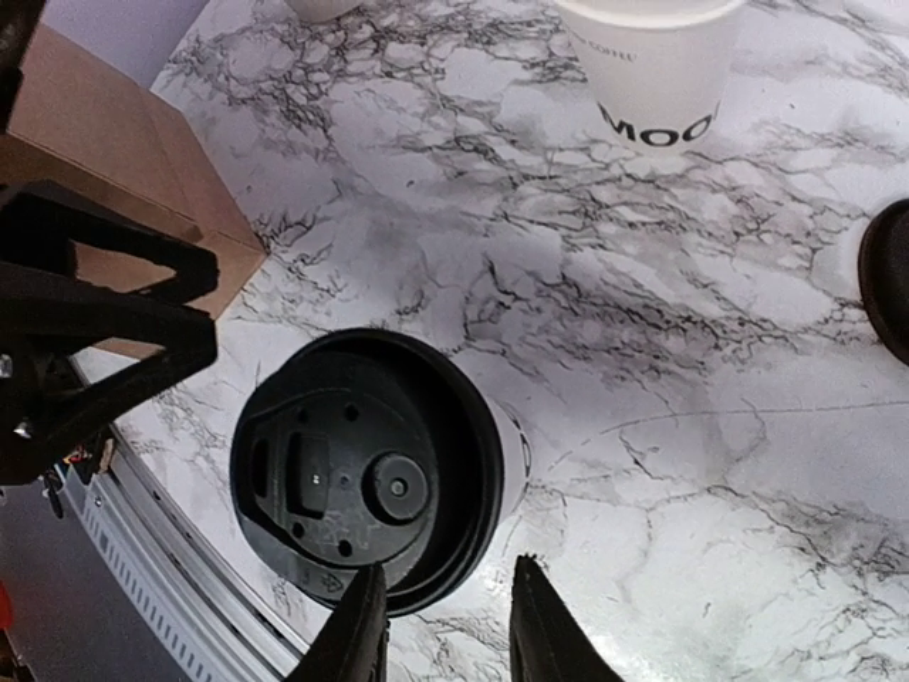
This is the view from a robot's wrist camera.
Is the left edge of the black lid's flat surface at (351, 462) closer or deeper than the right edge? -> deeper
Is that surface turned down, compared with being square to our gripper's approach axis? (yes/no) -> no
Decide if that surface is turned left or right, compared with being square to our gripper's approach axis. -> left
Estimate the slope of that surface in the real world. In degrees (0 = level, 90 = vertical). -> 1 deg
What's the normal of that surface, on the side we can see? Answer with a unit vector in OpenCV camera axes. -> [-0.37, -0.16, -0.92]
